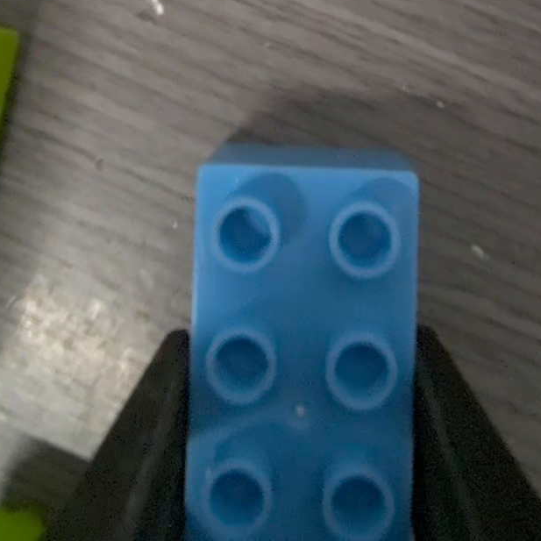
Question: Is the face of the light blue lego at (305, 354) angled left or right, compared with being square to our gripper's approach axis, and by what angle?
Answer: 0 deg

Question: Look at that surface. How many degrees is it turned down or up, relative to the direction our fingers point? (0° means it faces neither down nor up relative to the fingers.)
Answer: Up by 34 deg

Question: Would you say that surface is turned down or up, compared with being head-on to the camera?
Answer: Down

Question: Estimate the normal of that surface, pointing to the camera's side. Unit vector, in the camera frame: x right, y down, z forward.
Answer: x=-0.05, y=0.25, z=-0.97

